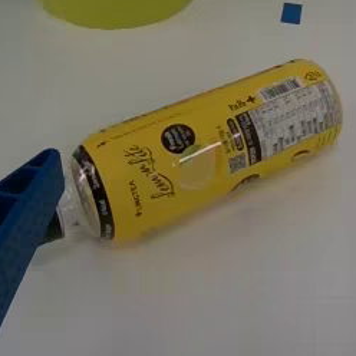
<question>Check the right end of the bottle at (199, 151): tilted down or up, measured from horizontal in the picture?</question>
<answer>up</answer>
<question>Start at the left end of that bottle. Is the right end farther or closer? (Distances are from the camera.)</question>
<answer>farther</answer>
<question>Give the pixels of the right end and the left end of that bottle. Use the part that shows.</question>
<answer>(336, 90) and (49, 217)</answer>
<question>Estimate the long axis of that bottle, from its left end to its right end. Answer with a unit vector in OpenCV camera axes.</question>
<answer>x=0.88, y=-0.38, z=0.28</answer>
